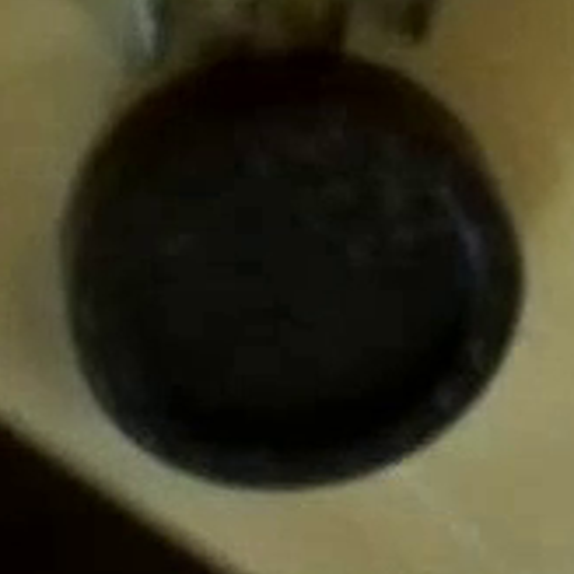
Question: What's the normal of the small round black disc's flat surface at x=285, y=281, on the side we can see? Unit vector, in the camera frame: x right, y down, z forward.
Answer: (0.11, 0.53, -0.84)

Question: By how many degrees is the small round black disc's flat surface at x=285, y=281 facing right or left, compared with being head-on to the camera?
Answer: Right by 7°

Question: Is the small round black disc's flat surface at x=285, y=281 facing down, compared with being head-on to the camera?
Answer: Yep

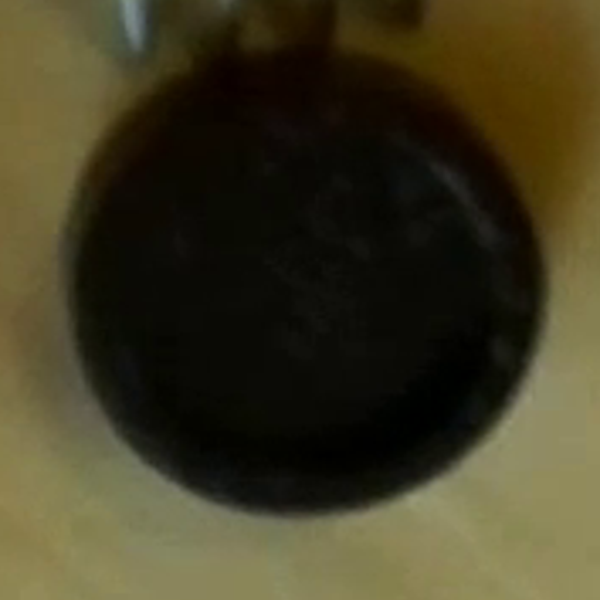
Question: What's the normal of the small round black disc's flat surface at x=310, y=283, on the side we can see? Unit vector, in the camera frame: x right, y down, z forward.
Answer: (0.10, 0.41, -0.91)

